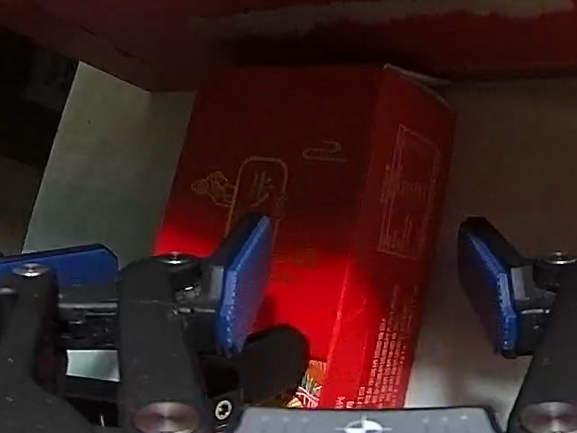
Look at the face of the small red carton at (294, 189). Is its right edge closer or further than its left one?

Closer.

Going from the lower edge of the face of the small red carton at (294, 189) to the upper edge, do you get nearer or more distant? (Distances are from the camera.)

More distant.

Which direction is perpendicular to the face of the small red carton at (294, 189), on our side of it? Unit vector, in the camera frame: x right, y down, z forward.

x=-0.64, y=-0.18, z=-0.75

